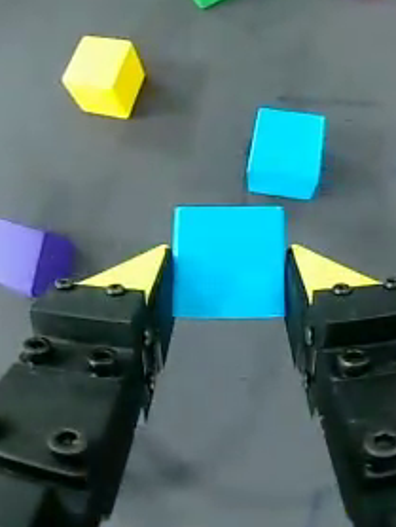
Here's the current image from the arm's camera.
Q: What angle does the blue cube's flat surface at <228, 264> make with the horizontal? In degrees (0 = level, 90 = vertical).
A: 5 degrees
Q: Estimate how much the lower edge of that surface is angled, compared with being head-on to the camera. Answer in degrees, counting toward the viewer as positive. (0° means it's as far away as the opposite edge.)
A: 3
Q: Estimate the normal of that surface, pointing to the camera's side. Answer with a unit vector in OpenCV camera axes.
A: (-0.10, -0.05, -0.99)
